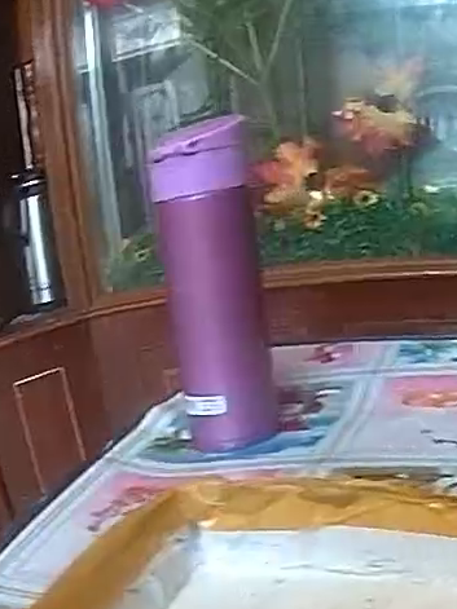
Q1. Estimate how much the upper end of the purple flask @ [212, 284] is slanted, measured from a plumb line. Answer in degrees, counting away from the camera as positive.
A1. 0

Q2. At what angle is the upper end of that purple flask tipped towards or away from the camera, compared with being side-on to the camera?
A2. towards by 8 deg

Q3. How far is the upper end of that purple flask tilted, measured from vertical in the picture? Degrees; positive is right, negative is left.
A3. -8

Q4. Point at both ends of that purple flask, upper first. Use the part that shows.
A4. [192, 122] and [238, 448]

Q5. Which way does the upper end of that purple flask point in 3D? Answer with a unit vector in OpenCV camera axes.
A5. (-0.17, -0.97, -0.16)

